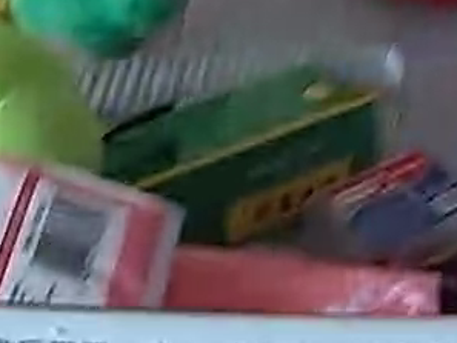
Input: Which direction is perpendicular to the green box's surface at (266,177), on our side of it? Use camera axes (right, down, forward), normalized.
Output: (0.60, 0.25, -0.76)
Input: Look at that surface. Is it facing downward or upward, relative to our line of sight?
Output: downward
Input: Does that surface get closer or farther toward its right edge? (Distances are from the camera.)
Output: farther
